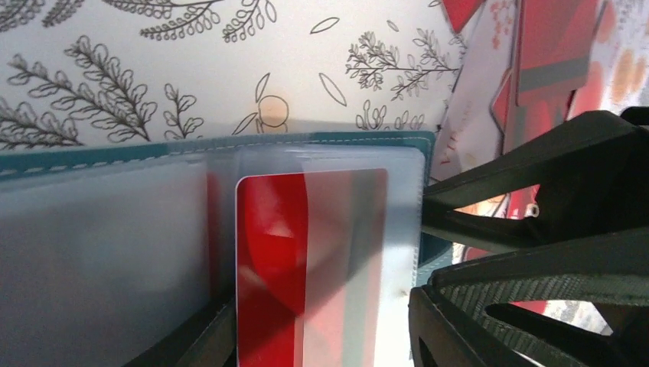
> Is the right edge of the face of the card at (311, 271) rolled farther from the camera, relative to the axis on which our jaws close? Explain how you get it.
Normal (right, down, forward): (0.58, 0.21, -0.79)
Line between the fingertips: (1.00, -0.01, -0.03)
Result: yep
